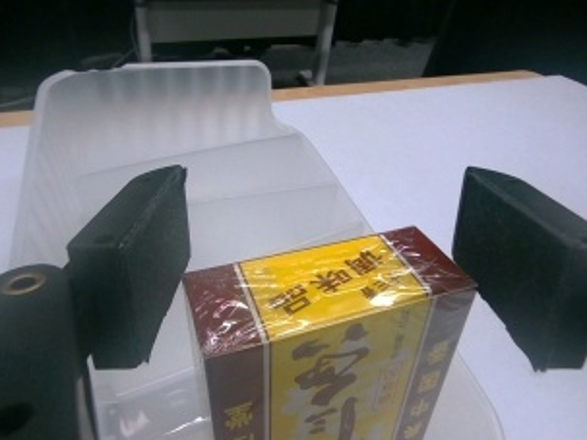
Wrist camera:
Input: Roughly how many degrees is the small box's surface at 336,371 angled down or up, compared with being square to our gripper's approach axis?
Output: down by 11°
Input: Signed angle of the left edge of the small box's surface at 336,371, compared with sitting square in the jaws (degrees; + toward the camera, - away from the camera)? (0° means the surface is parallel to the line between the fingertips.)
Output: 18
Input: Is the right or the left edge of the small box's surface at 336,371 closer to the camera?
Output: the left edge
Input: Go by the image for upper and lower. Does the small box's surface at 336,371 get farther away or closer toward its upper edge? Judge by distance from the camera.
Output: closer
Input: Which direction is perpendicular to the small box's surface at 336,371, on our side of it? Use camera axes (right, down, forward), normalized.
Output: (0.31, 0.48, -0.82)
